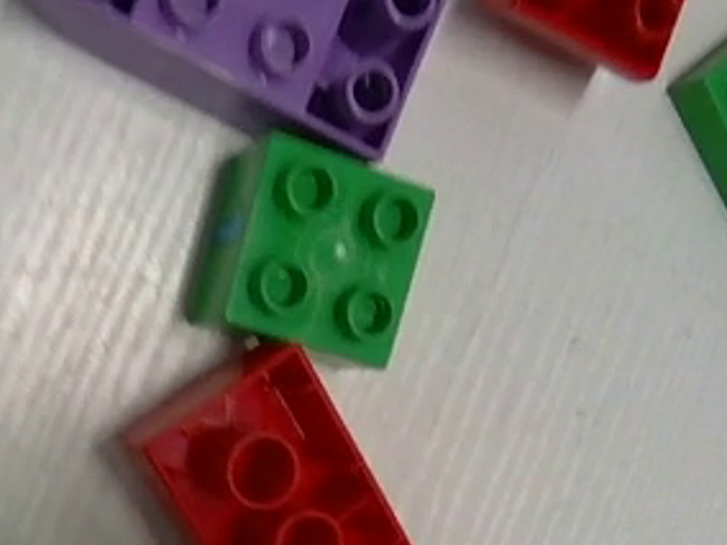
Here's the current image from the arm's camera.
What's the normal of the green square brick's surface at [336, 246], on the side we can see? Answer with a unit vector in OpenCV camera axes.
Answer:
(0.42, -0.06, -0.91)
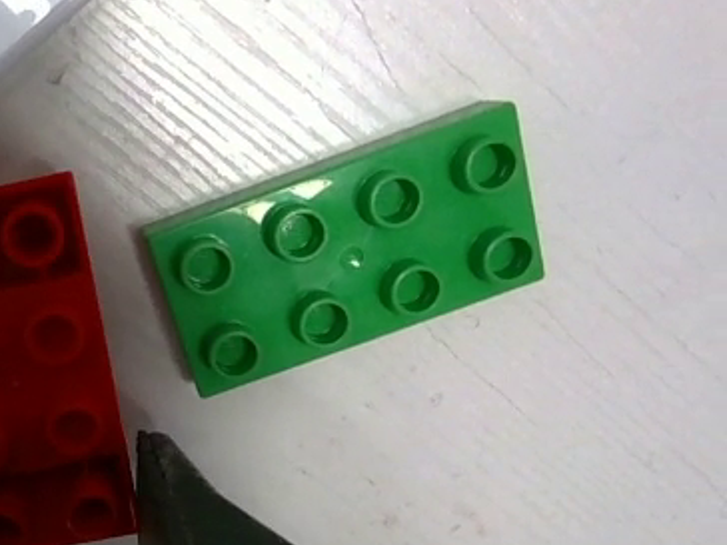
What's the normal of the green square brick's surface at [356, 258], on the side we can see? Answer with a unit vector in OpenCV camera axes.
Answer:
(0.36, 0.24, -0.90)
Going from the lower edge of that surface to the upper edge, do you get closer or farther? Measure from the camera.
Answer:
Closer.
